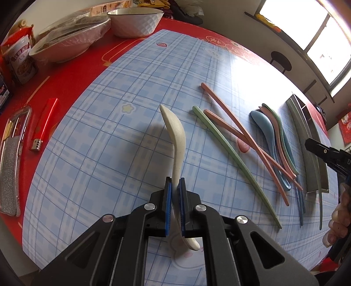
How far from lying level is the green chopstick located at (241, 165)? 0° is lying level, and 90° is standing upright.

1 deg

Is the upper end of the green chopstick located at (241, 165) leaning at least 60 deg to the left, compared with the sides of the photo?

No

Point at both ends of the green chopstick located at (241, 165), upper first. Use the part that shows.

(193, 106) and (281, 228)

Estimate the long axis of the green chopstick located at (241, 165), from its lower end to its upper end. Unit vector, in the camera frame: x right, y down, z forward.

[-0.61, -0.77, 0.21]

